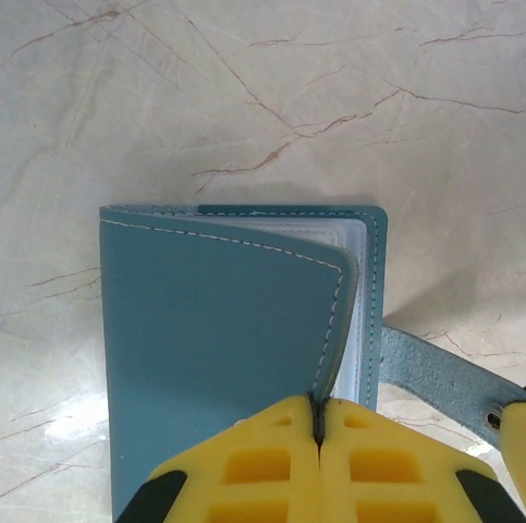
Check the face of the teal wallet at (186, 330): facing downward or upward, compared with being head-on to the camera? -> down
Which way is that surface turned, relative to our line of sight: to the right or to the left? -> left
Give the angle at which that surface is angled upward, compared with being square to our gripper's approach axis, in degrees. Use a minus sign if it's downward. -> 15
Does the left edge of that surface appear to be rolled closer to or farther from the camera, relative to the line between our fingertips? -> farther
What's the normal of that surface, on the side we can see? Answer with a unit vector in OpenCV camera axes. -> [-0.36, 0.18, -0.92]
